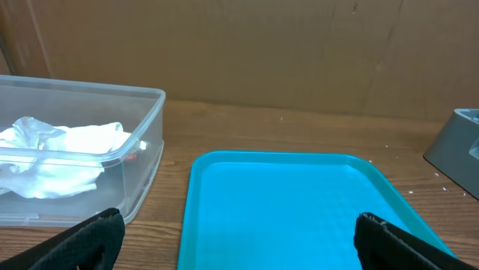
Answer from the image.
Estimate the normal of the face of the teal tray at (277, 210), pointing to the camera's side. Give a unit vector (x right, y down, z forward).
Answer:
(0.09, -0.86, -0.51)
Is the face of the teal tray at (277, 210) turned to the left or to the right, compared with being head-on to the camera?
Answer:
Right
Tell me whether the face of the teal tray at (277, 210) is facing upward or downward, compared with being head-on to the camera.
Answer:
Up
